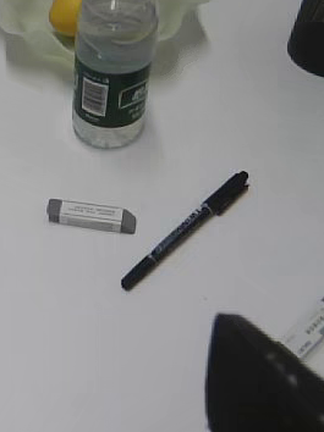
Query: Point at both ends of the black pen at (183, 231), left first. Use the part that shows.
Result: (121, 286) and (248, 174)
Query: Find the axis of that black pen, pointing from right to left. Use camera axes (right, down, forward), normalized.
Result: x=-0.64, y=0.55, z=-0.53
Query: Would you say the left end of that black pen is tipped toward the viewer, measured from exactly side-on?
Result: yes
